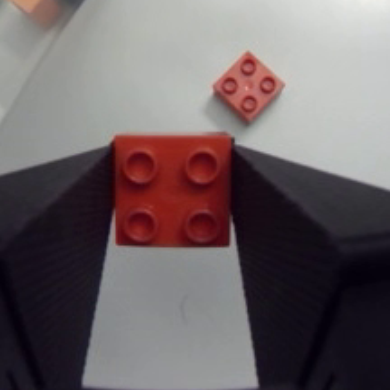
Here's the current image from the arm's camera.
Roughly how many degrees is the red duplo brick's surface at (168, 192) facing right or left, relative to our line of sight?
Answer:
Left by 3 degrees.
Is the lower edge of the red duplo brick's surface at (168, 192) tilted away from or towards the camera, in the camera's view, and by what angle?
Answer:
Away by 11 degrees.
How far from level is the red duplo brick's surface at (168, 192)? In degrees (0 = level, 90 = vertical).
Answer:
11 degrees.
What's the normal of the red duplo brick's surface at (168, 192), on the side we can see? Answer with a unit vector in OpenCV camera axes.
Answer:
(0.01, 0.19, -0.98)
